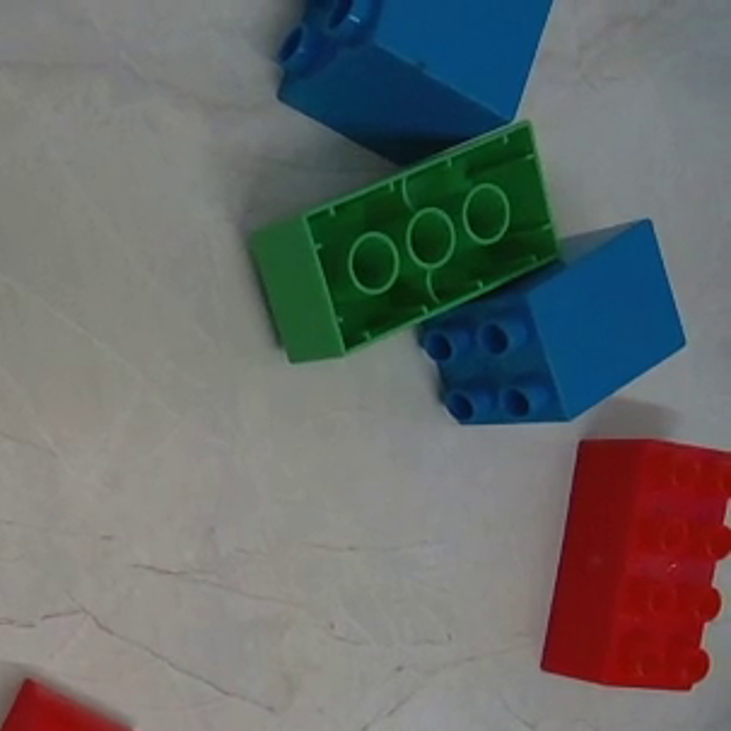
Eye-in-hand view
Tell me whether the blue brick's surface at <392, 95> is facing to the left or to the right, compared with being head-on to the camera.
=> To the left.
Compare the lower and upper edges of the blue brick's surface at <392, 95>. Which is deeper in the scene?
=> The lower edge.
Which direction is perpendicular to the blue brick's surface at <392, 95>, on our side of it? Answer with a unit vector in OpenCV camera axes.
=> [-0.25, 0.92, -0.31]
